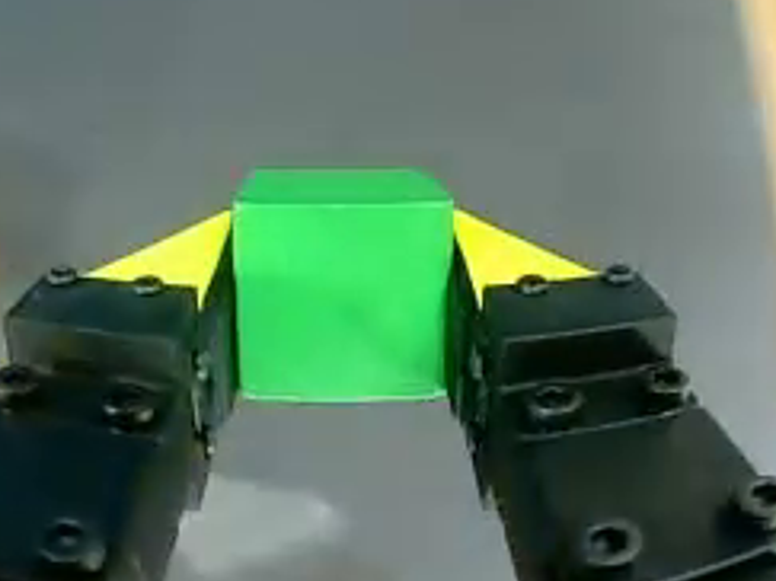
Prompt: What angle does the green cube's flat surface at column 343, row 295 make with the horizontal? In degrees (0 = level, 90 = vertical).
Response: 15 deg

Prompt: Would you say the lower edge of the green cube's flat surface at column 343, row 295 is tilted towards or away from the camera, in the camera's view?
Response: Away

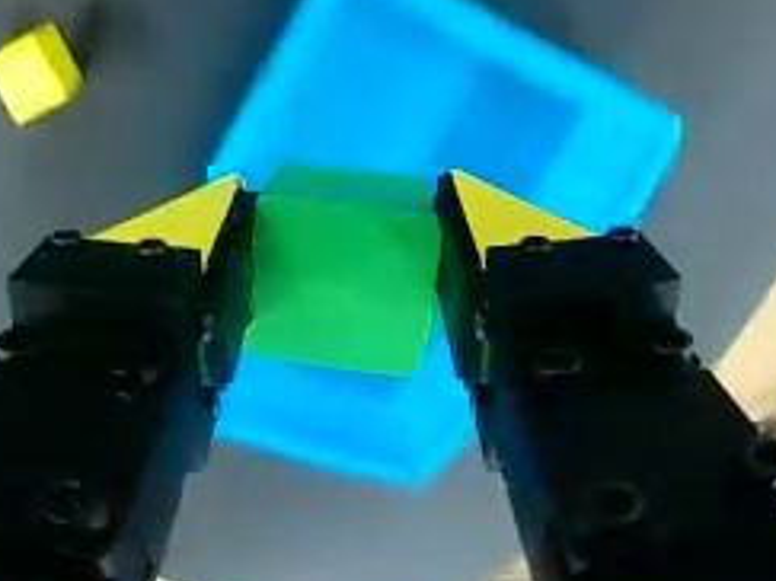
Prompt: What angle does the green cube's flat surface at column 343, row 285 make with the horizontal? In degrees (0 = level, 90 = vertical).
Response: 11 deg

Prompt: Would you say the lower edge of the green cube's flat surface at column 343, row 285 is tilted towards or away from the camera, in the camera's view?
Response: Away

